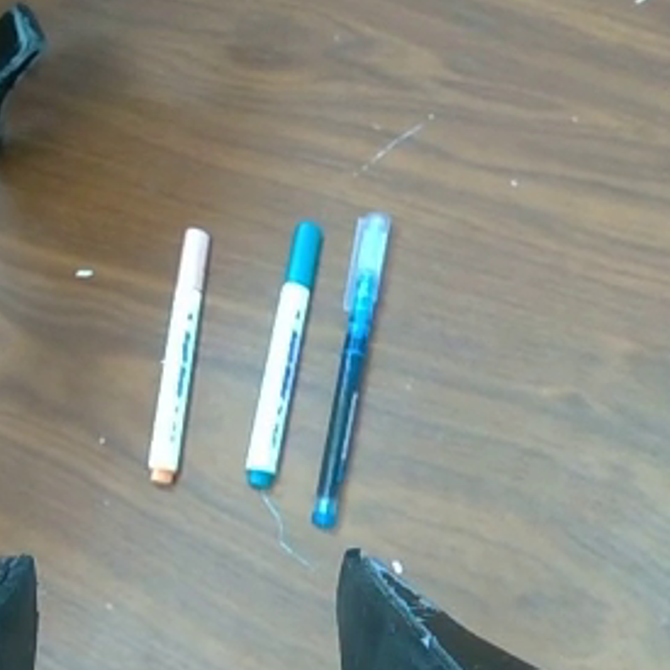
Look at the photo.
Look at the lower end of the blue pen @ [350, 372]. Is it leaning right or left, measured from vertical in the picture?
Left

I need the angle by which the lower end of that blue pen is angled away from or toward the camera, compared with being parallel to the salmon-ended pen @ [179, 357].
Away from the camera by 1°

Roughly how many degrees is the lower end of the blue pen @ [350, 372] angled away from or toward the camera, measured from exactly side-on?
Toward the camera by 16°

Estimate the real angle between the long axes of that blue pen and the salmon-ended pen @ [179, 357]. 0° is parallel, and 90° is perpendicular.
3°

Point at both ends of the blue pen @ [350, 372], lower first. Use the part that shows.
[325, 528] and [376, 212]

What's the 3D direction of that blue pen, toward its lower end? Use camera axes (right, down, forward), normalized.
[-0.15, 0.94, -0.30]

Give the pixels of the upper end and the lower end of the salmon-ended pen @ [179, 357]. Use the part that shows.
[197, 228] and [160, 484]

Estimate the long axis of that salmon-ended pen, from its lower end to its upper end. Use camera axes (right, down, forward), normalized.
[0.10, -0.94, 0.32]

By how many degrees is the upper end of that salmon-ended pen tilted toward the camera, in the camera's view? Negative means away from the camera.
-16

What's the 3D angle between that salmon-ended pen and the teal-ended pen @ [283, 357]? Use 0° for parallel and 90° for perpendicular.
5°

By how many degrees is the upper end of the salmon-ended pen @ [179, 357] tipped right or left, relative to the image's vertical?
Right by 8°

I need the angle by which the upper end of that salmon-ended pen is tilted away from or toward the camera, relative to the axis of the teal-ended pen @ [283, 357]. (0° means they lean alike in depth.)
Away from the camera by 2°

